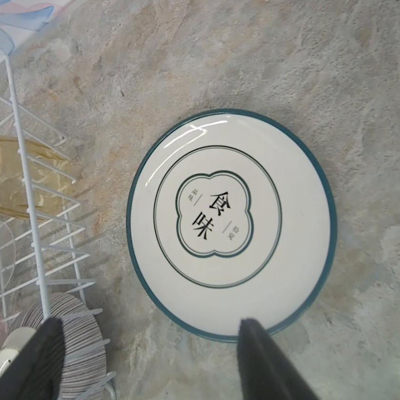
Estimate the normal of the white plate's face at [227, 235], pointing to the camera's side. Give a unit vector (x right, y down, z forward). [-0.36, -0.14, -0.92]
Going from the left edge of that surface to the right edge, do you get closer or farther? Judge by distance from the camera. Closer
